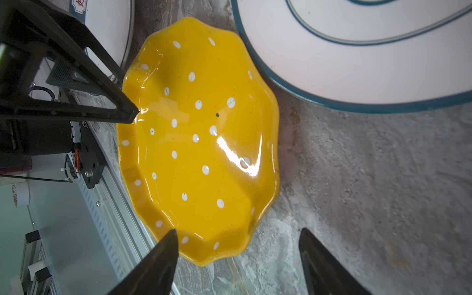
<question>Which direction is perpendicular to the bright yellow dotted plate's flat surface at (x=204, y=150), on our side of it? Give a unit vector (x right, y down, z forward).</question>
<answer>x=-0.51, y=0.11, z=-0.85</answer>
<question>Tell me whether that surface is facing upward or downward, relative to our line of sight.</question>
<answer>Down.</answer>
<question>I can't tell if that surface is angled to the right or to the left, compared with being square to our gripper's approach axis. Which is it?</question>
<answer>Left.</answer>
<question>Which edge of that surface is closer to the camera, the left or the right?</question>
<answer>Right.</answer>
